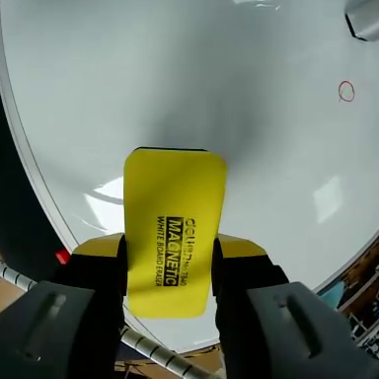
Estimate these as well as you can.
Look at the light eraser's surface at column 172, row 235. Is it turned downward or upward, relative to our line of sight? Downward
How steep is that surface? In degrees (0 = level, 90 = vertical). 4°
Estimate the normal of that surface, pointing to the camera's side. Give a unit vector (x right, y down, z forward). [0.10, 0.22, -0.97]
